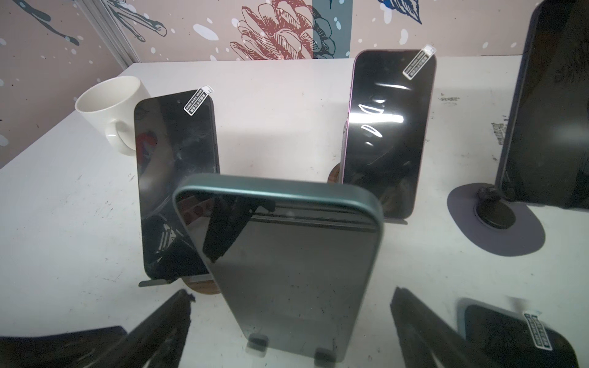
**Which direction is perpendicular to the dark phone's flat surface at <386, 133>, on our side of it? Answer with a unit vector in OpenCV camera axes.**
(-0.18, 0.16, -0.97)

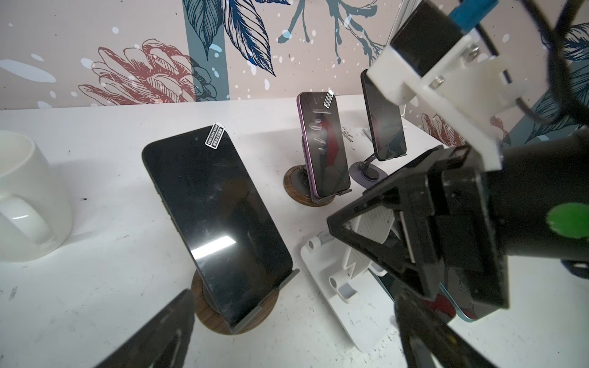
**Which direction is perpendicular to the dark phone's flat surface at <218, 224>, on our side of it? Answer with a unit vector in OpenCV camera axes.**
(0.50, -0.28, -0.82)

